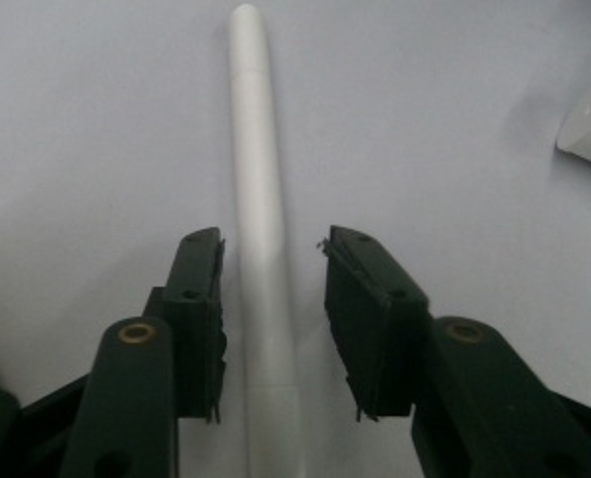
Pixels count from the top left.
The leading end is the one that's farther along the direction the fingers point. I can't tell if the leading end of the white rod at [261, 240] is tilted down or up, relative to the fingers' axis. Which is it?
Up
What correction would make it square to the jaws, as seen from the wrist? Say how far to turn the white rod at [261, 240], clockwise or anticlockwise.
Turn it clockwise by 4°
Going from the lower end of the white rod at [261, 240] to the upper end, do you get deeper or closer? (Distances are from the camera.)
Deeper
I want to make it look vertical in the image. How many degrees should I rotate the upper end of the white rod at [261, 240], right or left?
Turn it right by 5°
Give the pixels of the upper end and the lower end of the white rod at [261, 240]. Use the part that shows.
[241, 5] and [281, 477]
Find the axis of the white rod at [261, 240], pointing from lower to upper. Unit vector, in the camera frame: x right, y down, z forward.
x=-0.10, y=-0.94, z=0.33
